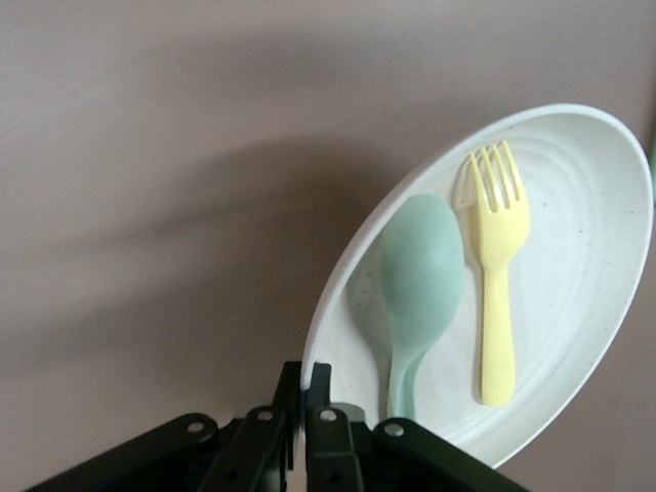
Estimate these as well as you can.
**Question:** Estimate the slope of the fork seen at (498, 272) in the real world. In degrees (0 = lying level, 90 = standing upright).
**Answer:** 2 degrees

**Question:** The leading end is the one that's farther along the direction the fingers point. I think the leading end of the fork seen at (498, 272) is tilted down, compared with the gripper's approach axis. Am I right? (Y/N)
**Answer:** Y

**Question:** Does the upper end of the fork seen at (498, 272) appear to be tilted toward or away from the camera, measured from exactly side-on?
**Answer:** toward

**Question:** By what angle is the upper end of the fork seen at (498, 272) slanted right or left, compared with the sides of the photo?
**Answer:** 1 degree right

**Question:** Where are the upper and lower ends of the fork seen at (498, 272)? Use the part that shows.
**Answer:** (500, 141) and (495, 406)

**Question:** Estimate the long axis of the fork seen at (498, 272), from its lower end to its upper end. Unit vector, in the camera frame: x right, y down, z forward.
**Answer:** (-0.19, -0.87, -0.46)

